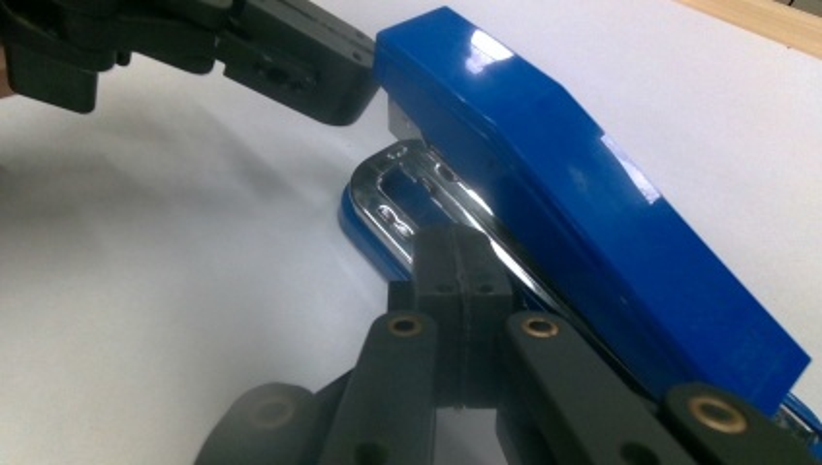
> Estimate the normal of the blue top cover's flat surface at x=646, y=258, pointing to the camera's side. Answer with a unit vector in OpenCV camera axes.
(0.08, -0.33, -0.94)
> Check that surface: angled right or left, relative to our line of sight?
Right.
